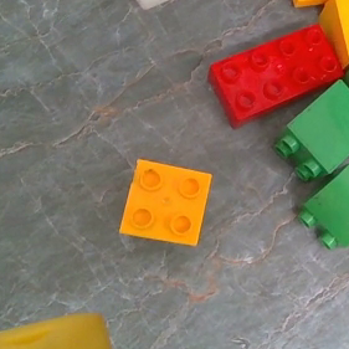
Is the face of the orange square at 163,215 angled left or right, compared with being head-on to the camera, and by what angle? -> Left by 2 deg
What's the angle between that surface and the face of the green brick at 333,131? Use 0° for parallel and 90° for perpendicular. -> 1 deg
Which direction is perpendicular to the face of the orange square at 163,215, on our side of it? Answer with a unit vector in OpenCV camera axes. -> x=-0.01, y=-0.10, z=-1.00
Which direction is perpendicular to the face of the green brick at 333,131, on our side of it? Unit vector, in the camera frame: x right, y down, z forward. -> x=0.00, y=-0.12, z=-0.99
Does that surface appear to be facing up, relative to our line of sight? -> Yes
